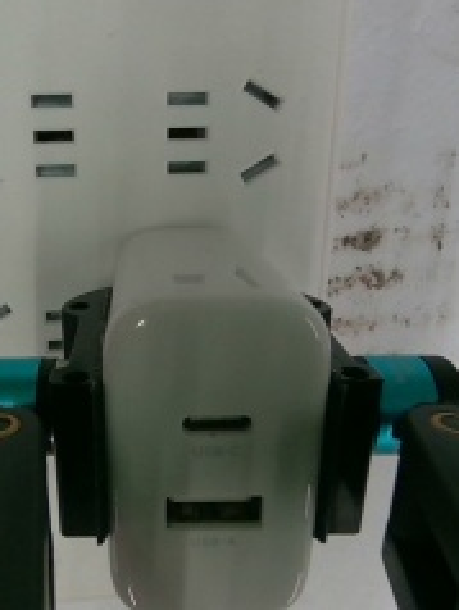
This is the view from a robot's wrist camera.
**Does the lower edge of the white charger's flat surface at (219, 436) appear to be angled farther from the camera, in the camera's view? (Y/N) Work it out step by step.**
Normal (right, down, forward): x=0.21, y=0.28, z=-0.93
Result: Y

